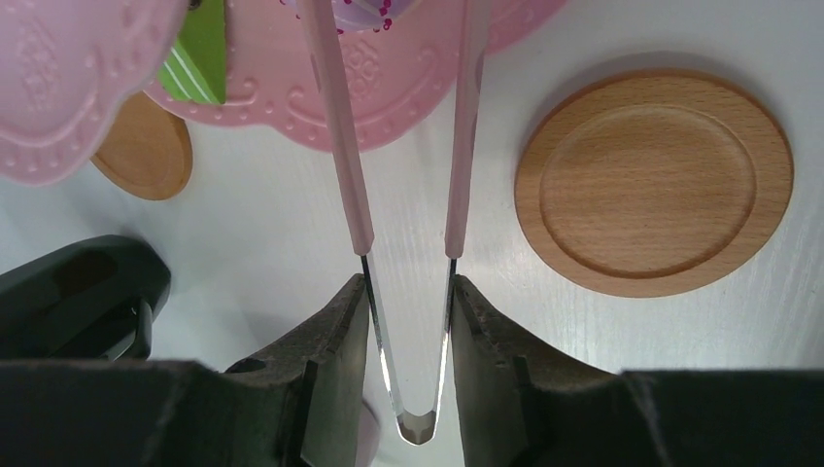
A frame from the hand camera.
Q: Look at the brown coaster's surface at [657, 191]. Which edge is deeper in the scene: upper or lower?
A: the lower edge
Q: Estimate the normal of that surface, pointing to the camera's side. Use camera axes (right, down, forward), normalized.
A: (-0.36, 0.50, -0.79)
